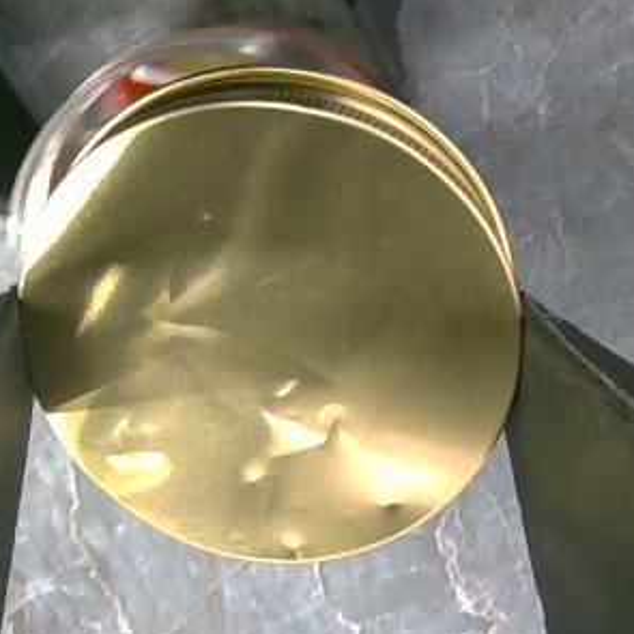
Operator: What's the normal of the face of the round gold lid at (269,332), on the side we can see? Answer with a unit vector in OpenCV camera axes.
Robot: (-0.08, 0.43, -0.90)
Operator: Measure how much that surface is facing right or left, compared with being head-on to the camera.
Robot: 8 degrees left.
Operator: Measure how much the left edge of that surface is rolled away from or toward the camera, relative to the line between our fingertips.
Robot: 7 degrees away.
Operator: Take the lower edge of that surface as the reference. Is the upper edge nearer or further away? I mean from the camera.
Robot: Nearer.
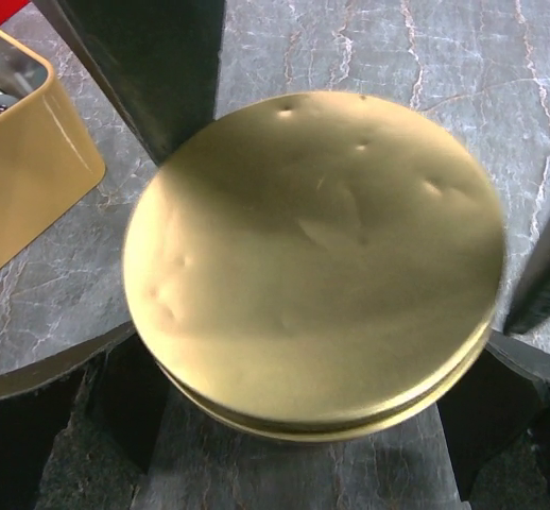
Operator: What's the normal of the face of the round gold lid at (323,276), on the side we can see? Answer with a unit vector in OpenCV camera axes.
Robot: (-0.14, -0.45, -0.88)
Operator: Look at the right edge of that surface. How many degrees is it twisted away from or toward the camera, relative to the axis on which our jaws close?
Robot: 4 degrees toward.
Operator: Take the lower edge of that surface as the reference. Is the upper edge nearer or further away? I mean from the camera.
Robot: Further away.
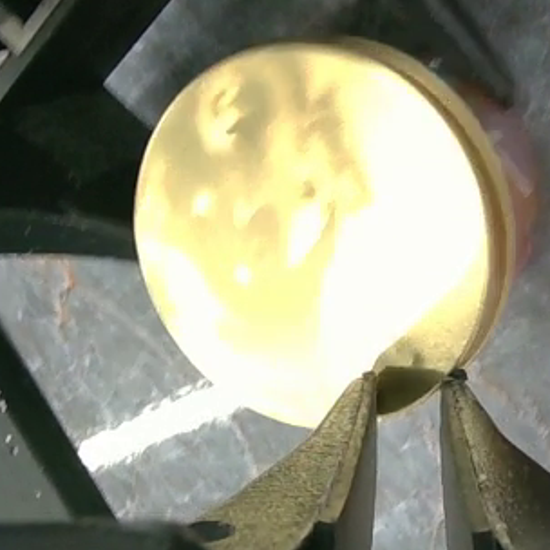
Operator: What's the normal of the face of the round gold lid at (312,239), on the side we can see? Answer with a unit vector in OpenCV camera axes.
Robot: (-0.47, 0.23, -0.85)
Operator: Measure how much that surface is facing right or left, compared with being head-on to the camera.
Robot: 26 degrees left.
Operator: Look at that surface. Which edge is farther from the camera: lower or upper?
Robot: Lower.
